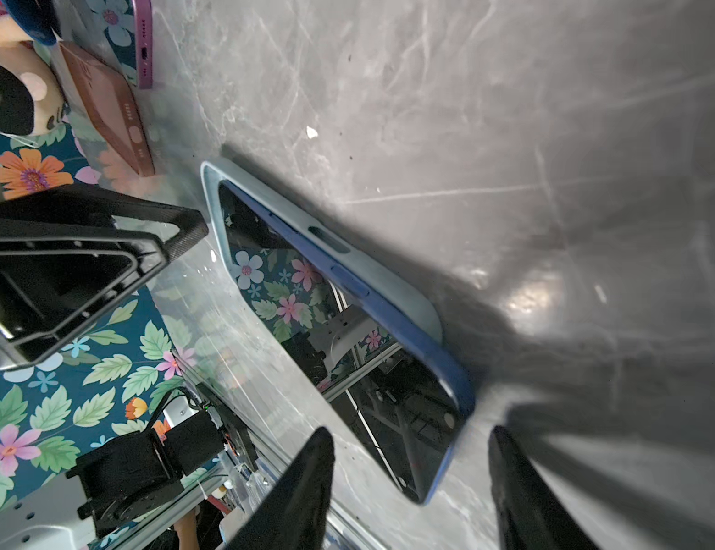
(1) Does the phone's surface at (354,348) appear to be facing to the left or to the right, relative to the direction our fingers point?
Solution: To the left.
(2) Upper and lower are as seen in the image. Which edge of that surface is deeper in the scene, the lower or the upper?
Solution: The lower edge.
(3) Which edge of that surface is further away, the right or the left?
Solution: The left edge.
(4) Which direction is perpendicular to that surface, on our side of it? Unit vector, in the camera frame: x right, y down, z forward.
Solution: x=-0.71, y=0.29, z=-0.65
